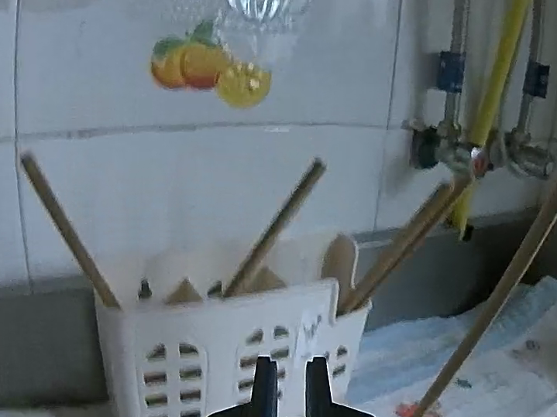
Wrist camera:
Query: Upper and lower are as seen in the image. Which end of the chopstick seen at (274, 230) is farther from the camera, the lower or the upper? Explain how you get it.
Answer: Ends: upper (322, 161); lower (226, 300)
Axis, lower to upper (right, down, forward): x=0.56, y=-0.81, z=-0.17
Result: Lower
